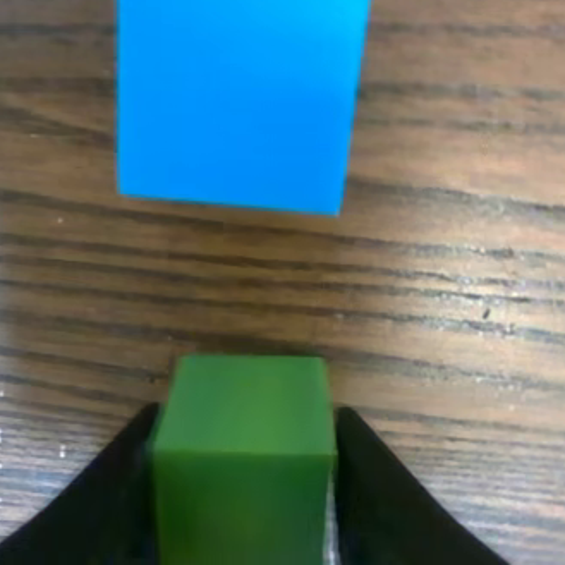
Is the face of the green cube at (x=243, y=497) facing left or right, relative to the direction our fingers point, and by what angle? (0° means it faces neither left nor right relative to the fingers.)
left by 2 degrees

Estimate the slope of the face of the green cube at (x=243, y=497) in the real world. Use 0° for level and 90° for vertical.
2 degrees

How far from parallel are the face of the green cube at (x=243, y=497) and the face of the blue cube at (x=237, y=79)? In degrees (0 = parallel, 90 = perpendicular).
1 degree

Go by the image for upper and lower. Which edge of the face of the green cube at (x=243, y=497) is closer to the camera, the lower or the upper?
upper

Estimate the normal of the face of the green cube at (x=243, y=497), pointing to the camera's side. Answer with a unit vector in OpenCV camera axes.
(0.01, 0.35, -0.94)

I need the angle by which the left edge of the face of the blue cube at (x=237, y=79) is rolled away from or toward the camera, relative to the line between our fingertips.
away by 1 degree

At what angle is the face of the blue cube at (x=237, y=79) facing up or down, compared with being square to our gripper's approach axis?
up by 10 degrees

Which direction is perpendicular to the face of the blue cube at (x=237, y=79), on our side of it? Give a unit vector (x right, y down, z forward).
(0.03, 0.34, -0.94)

